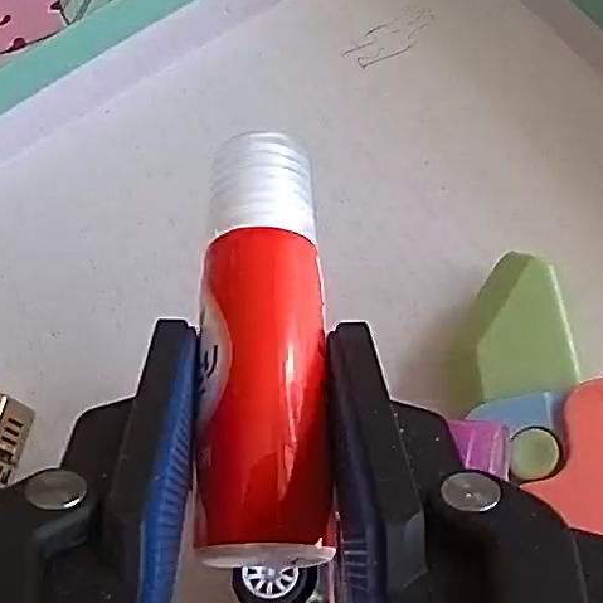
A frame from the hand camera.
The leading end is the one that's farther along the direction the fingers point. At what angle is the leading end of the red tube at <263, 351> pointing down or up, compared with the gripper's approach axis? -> Up by 34°.
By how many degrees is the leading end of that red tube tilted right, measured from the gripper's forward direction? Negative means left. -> 0
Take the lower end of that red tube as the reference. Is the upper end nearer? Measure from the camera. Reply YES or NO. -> NO
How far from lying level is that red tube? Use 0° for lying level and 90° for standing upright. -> 4°.
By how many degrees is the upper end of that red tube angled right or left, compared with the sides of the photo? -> Left by 1°.
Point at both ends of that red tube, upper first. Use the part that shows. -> <260, 133> and <266, 567>
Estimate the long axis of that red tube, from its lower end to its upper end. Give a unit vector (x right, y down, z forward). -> (-0.04, -0.87, 0.49)
